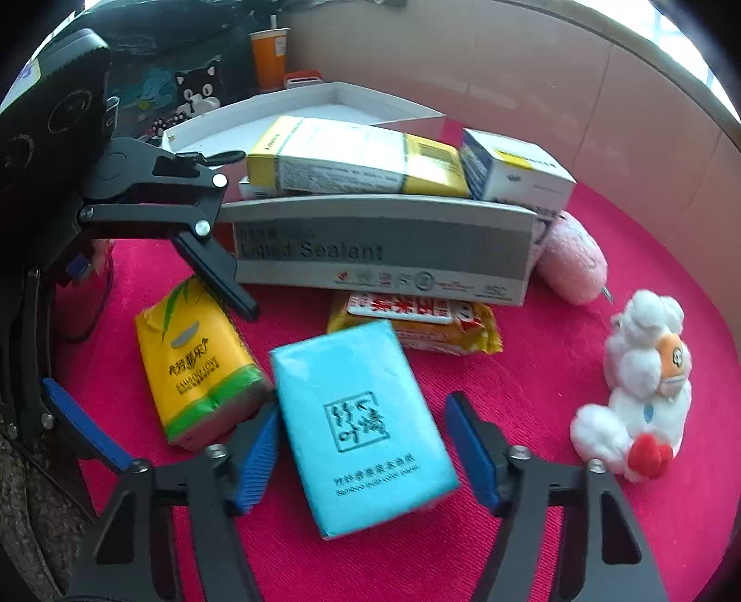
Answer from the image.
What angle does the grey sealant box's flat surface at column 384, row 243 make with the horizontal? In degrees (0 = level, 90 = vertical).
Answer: 62 deg.
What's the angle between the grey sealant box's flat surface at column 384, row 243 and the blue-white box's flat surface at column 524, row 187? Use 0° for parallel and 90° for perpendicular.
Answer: 30 deg.
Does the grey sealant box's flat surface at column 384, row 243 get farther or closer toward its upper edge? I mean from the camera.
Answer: Closer.
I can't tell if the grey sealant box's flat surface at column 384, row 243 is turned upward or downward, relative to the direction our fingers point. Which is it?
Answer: Downward.
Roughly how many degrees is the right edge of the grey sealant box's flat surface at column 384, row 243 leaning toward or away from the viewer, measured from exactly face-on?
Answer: Toward the viewer by 9 deg.
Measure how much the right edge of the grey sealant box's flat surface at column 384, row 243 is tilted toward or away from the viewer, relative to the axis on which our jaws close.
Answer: Toward the viewer by 12 deg.
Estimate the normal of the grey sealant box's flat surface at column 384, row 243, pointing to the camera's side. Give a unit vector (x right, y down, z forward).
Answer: [-0.20, 0.39, -0.90]
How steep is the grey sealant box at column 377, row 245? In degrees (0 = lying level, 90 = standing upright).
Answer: 8 deg.
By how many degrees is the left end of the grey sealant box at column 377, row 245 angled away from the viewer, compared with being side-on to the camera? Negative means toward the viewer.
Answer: 13
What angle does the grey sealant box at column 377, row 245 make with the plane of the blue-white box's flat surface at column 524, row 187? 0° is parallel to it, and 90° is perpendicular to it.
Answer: 16 deg.
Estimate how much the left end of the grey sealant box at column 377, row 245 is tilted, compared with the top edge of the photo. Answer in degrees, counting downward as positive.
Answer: -3
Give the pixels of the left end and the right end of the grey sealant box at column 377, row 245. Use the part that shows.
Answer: column 219, row 245 and column 534, row 261
